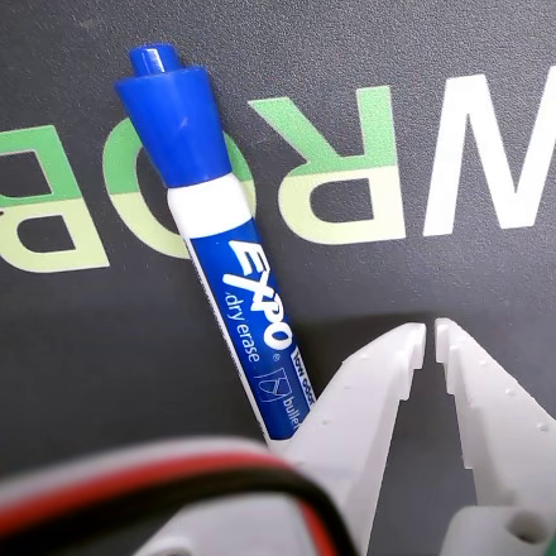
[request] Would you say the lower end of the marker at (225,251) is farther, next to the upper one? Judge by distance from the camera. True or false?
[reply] True.
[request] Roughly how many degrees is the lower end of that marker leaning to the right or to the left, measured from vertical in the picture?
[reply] To the right by 21 degrees.
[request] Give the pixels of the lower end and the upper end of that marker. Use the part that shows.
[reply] (296,433) and (145,45)
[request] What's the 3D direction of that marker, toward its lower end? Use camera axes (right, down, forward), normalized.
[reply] [0.30, 0.89, 0.35]
